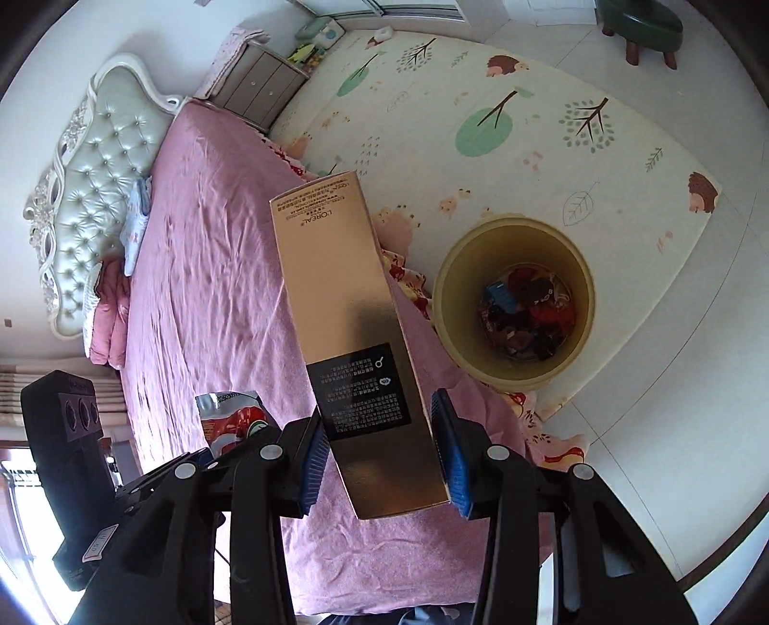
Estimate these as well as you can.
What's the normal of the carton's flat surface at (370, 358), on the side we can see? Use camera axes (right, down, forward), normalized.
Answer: [-0.01, -0.17, -0.98]
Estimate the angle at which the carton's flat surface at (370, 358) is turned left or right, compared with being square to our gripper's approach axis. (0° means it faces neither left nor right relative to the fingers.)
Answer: 1 degree left
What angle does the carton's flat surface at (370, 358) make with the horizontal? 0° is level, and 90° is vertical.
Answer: 33 degrees
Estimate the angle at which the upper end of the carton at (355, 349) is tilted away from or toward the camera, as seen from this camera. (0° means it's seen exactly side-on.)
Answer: 6 degrees away
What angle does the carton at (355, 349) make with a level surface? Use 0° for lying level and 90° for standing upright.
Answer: 4 degrees
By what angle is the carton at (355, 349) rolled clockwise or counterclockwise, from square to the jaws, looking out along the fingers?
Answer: 17 degrees counterclockwise
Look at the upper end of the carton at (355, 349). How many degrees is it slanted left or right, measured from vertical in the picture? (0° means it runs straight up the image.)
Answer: 15 degrees left
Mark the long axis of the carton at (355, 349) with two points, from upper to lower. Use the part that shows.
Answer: (313, 180) and (405, 515)
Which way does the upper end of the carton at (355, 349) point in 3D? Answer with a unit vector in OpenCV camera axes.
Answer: [-0.27, -0.95, 0.17]
